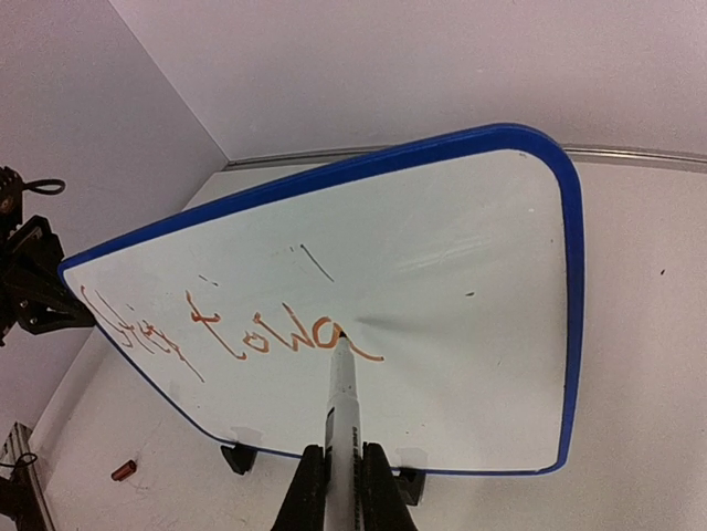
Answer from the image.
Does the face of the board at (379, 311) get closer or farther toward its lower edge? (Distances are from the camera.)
Farther
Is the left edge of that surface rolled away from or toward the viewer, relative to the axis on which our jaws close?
Away from the viewer
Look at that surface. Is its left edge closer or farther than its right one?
Farther
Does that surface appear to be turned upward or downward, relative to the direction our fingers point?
Downward
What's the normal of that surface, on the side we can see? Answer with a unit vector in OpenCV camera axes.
(-0.28, 0.62, -0.74)
